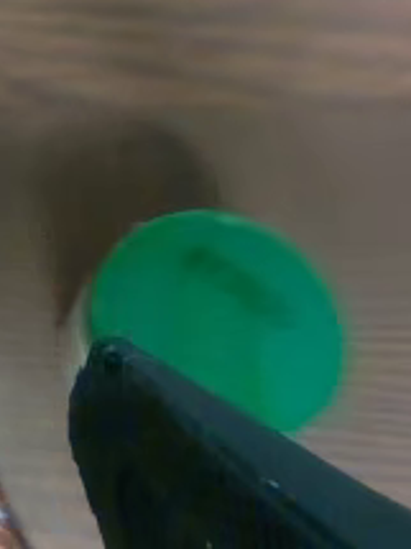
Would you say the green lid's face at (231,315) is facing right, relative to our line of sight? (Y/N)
Y
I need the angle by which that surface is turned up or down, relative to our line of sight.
Up by 10°.
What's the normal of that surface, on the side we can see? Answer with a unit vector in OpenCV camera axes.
(0.21, -0.21, -0.95)
